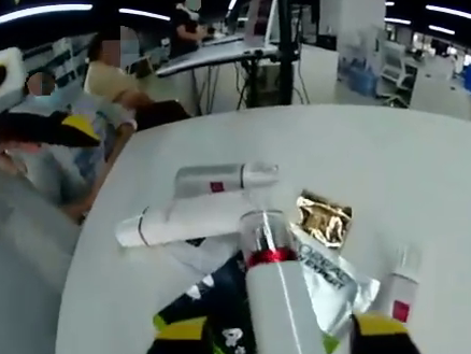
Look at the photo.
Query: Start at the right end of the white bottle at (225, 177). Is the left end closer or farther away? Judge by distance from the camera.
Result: Farther away.
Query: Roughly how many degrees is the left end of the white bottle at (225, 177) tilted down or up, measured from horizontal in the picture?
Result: 6 deg down.
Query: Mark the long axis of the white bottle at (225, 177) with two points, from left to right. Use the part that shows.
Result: (173, 184) and (278, 173)
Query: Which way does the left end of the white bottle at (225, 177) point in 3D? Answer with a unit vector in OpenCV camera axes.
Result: x=-0.98, y=0.09, z=0.18
